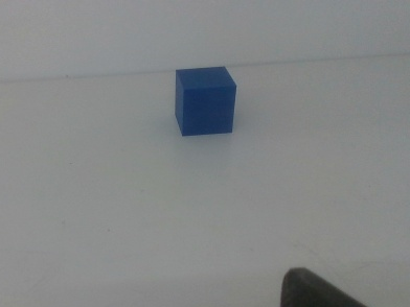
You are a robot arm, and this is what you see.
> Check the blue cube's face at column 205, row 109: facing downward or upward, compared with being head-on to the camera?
down
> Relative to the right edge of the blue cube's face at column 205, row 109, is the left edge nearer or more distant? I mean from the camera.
nearer
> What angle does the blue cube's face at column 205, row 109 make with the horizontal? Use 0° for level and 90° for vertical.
82°
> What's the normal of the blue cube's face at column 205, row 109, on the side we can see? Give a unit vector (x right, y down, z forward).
x=0.17, y=0.63, z=-0.76
